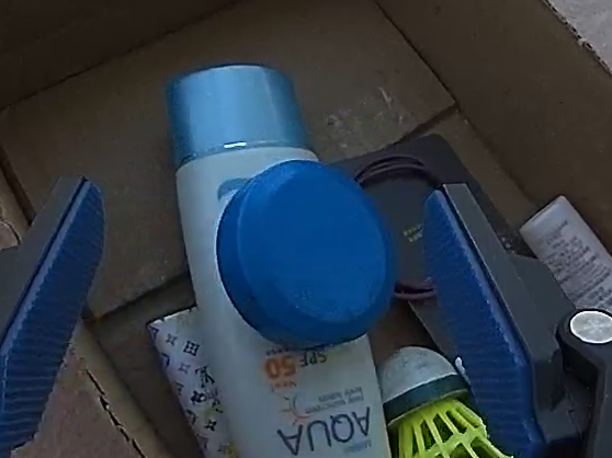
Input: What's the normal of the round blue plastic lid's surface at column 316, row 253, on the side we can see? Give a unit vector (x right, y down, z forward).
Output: x=0.39, y=-0.21, z=-0.89
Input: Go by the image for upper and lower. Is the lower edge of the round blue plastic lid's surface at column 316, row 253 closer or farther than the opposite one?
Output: closer
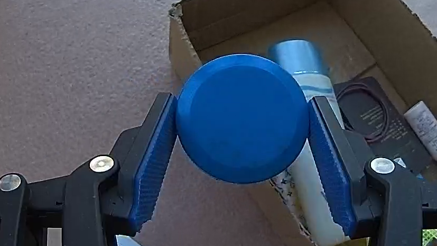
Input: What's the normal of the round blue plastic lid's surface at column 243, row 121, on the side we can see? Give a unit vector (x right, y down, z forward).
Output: x=0.00, y=-0.07, z=-1.00
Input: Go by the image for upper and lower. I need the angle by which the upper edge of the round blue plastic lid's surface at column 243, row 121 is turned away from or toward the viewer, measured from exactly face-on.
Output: away by 4°
